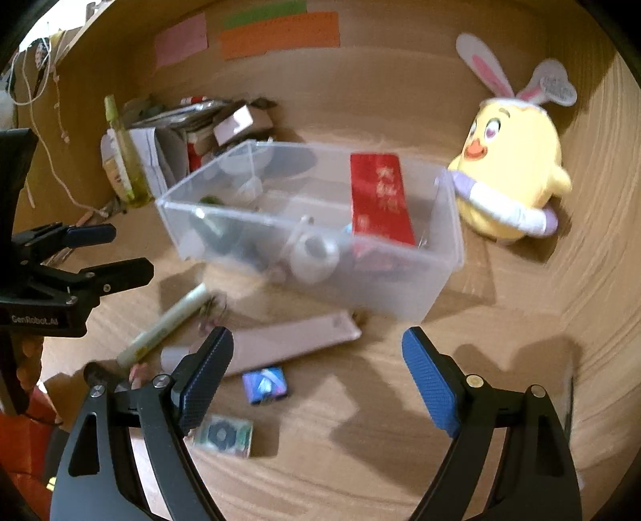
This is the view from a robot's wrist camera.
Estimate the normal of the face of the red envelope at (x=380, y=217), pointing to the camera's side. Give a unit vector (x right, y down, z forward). [-0.03, -0.52, -0.85]
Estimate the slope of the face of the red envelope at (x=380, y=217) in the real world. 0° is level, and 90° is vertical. 15°
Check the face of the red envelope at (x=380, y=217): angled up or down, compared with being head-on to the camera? up
